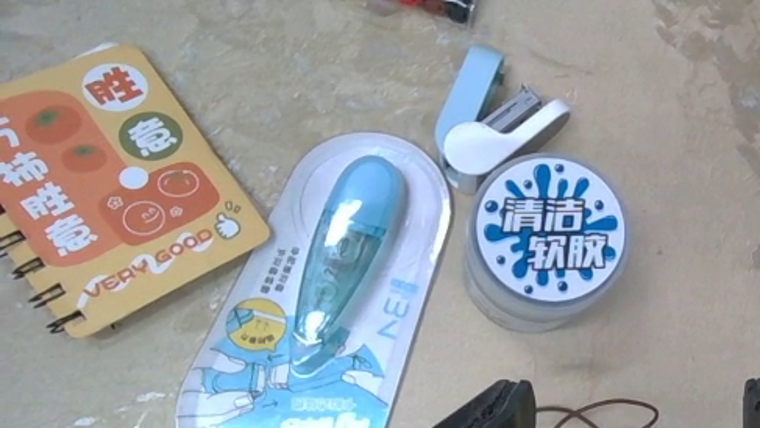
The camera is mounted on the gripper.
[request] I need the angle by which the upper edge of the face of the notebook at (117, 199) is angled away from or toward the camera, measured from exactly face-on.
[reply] 20° away
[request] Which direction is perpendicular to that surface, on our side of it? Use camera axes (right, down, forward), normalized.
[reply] [-0.05, -0.31, -0.95]
